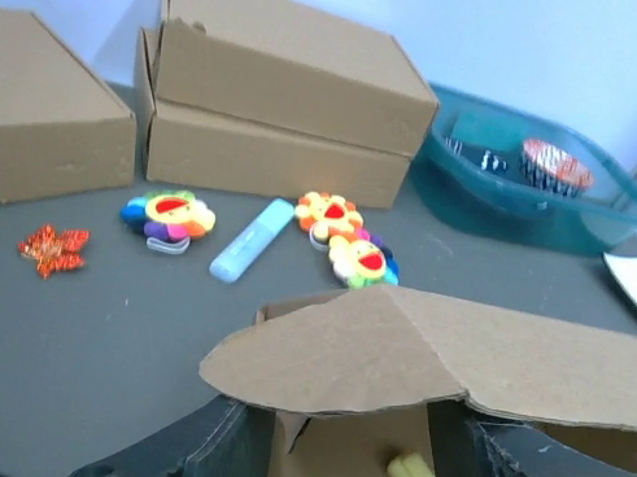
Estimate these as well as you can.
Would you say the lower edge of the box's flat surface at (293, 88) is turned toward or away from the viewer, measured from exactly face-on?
Away from the viewer

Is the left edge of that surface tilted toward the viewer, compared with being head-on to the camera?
Yep

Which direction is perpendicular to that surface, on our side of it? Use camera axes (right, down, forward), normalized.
x=0.21, y=0.54, z=-0.82

